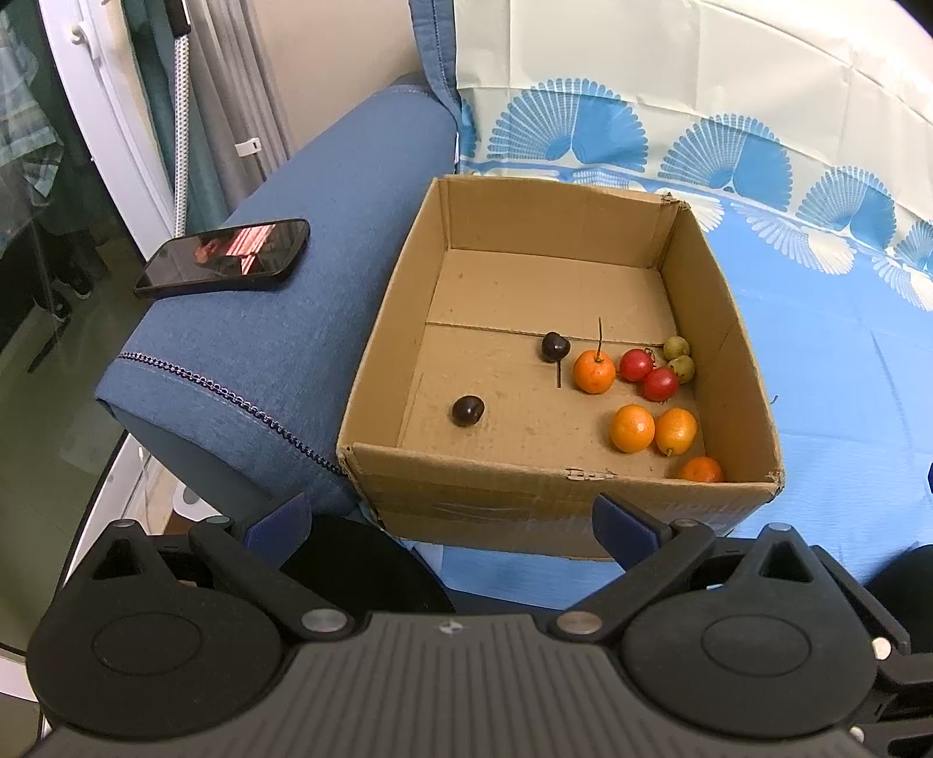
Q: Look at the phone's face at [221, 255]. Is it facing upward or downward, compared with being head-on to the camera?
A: up
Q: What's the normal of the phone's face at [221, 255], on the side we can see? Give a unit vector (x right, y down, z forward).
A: [0.02, -0.59, -0.81]
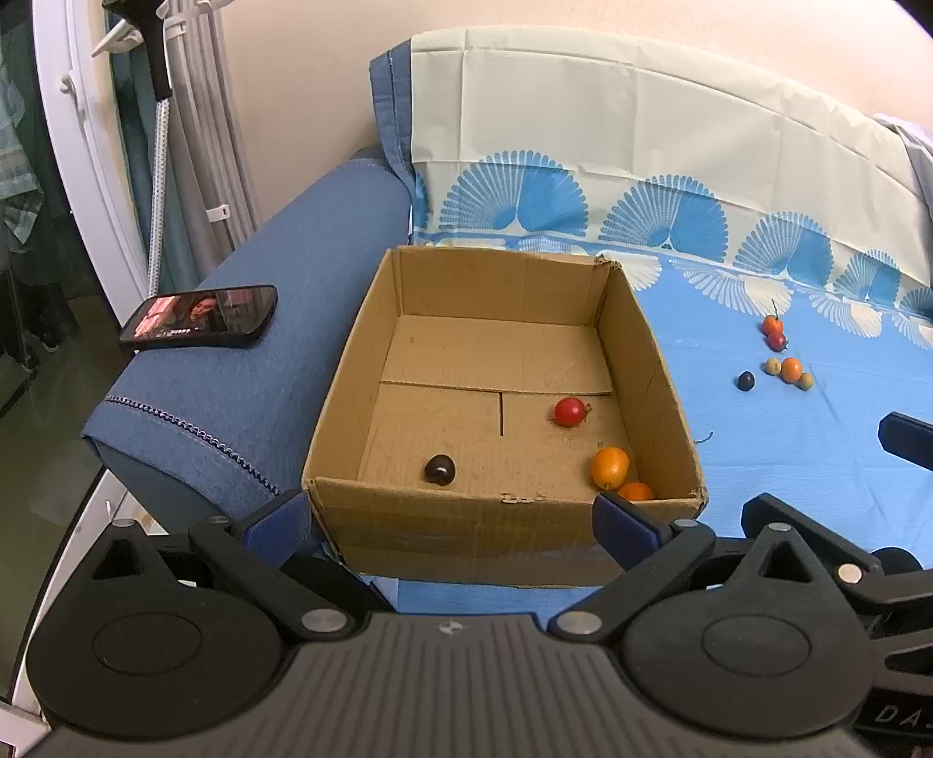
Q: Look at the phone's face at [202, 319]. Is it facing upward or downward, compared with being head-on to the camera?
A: up
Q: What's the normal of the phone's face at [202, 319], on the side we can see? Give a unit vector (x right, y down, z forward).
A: [0.08, -0.71, -0.70]
